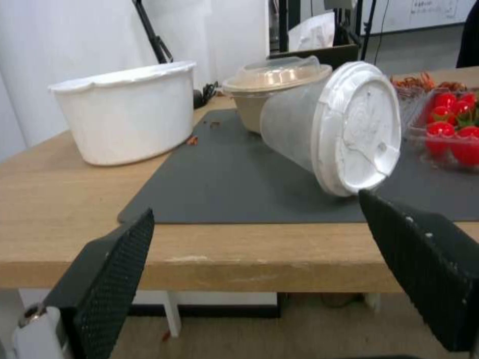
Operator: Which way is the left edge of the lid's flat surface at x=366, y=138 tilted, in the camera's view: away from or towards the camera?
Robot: Towards the camera
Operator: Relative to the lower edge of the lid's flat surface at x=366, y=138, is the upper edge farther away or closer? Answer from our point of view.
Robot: Closer
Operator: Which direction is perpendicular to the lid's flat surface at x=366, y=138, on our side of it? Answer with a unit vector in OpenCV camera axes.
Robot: (0.36, 0.21, -0.91)
